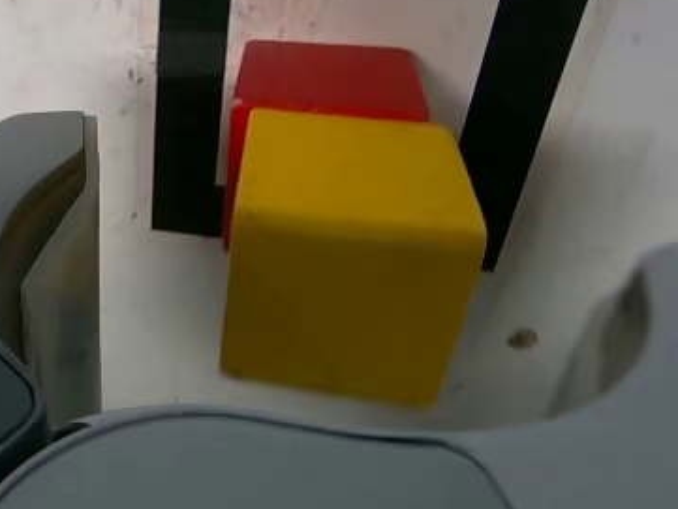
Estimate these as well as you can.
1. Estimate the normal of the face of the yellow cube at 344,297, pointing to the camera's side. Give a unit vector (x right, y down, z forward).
[0.04, 0.54, -0.84]
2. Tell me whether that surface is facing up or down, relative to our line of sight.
Down.
